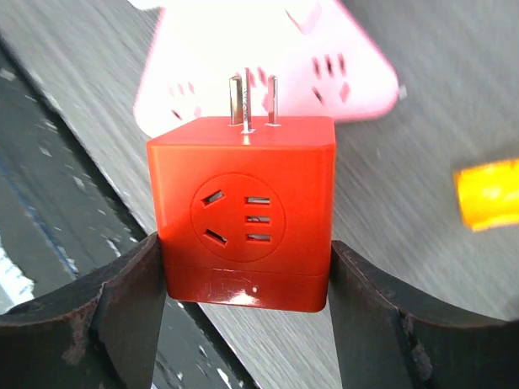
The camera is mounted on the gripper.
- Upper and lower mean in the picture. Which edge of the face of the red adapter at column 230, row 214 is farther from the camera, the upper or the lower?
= Lower
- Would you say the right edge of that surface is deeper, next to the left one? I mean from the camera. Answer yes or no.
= No
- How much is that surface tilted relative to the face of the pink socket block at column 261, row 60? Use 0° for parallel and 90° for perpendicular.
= 5 degrees
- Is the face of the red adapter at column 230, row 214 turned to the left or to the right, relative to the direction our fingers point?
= Left
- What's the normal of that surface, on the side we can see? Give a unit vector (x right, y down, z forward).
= x=-0.16, y=0.34, z=-0.93
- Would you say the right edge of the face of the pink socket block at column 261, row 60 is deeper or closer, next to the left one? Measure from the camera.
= Closer
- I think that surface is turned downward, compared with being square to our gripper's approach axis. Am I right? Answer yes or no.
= No
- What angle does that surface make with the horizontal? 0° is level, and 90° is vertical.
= 22 degrees
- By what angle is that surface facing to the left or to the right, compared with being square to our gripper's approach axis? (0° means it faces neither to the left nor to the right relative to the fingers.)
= 13 degrees left
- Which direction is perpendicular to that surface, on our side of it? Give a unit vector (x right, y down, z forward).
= x=-0.20, y=0.41, z=-0.89
